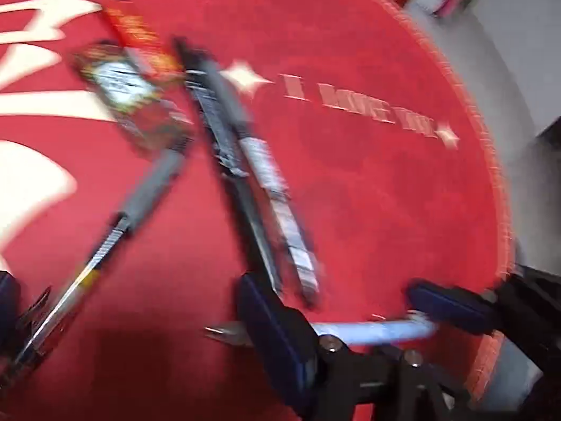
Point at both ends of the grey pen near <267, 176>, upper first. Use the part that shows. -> <202, 55> and <317, 303>
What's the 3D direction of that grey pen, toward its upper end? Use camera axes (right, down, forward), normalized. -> x=-0.41, y=-0.91, z=0.09
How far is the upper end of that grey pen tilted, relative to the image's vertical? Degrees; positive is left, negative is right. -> 25
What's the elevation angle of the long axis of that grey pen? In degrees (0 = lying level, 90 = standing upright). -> 2°.
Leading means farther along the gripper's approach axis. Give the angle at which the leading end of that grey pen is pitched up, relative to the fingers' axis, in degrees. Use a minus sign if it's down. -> 55
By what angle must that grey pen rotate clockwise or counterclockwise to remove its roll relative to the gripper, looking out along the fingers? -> Turn it clockwise by 22°.
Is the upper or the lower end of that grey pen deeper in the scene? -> The upper end.
